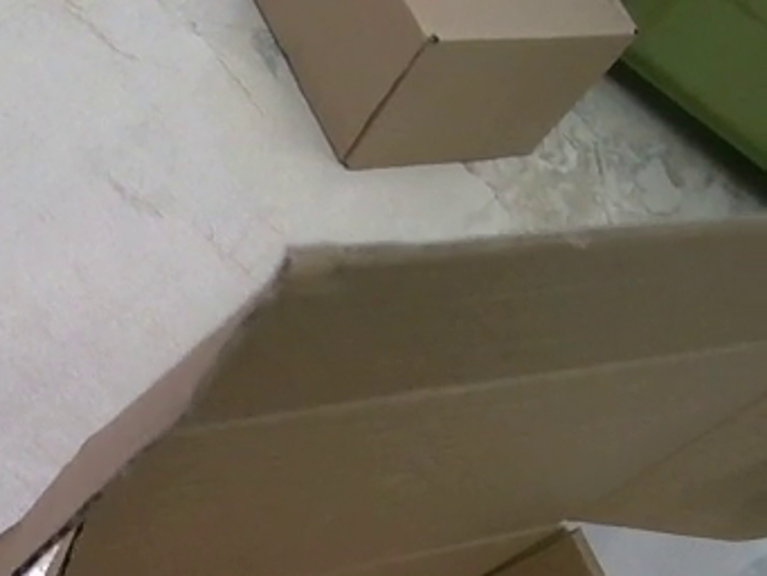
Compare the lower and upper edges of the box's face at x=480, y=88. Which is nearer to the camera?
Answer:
upper
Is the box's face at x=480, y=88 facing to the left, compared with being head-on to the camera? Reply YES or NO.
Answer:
NO
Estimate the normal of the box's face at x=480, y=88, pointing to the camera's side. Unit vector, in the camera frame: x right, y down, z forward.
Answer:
x=0.45, y=0.79, z=-0.42
